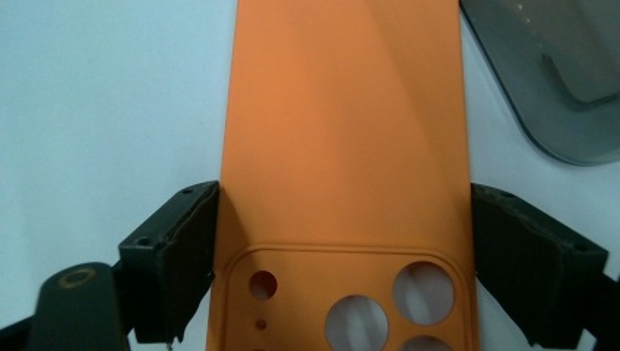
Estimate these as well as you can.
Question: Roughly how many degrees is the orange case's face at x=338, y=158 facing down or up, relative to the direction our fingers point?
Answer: 31 degrees up.

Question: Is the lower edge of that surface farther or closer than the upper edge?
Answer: Closer.

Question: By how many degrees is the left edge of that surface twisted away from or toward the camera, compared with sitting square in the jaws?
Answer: 2 degrees away.

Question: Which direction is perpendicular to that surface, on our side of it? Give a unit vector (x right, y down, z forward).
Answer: x=-0.03, y=-0.23, z=-0.97

